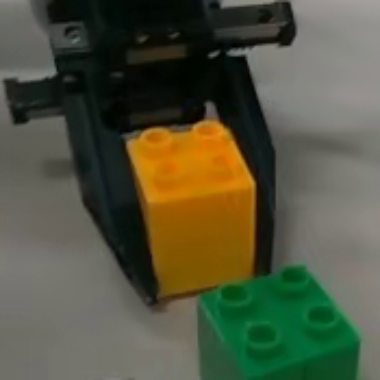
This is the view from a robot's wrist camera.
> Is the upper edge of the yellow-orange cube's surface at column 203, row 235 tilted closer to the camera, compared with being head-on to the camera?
yes
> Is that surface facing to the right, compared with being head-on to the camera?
yes
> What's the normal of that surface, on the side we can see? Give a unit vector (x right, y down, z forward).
x=0.21, y=0.56, z=-0.80
